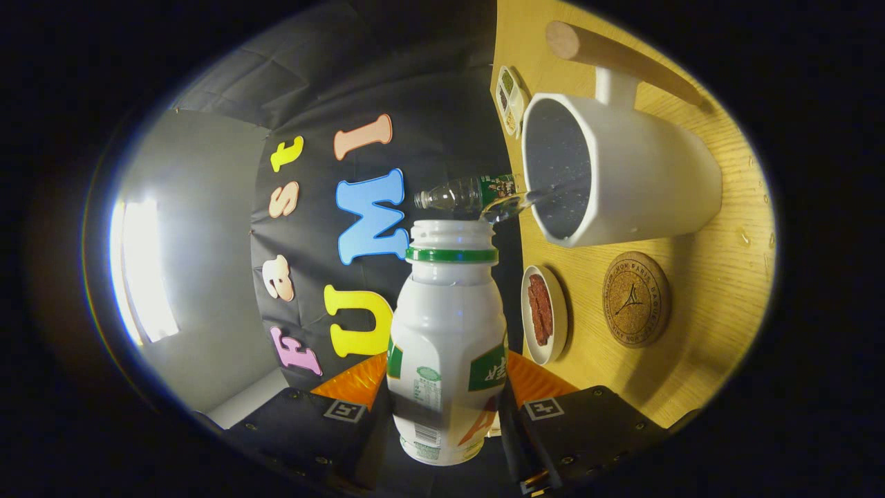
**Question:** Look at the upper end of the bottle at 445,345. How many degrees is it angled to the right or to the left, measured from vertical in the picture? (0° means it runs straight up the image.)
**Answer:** to the right by 6°

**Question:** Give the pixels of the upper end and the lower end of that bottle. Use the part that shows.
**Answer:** 458,220 and 432,464

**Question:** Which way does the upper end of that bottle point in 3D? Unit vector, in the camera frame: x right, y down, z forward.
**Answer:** [0.09, -0.99, 0.10]

